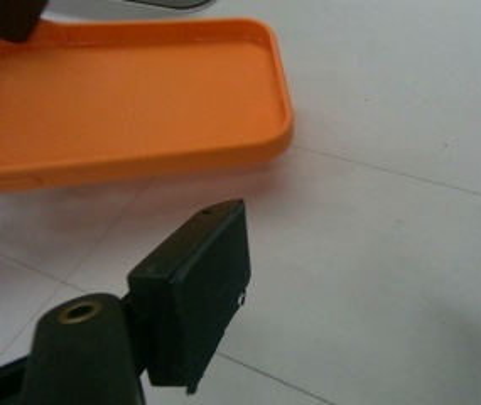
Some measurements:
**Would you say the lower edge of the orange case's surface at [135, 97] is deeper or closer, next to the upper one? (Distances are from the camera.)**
Closer

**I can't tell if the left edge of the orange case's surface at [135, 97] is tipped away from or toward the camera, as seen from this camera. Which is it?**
Away

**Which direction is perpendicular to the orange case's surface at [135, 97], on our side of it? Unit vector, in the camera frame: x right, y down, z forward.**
(-0.08, -0.45, -0.89)

